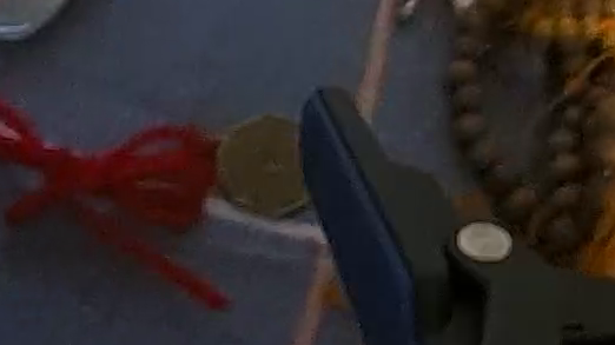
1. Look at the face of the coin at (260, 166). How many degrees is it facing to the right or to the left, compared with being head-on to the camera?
7 degrees right
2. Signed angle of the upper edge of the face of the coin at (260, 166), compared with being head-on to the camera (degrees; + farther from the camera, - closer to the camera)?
26
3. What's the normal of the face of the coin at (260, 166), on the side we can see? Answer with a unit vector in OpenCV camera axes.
x=0.17, y=-0.44, z=-0.88
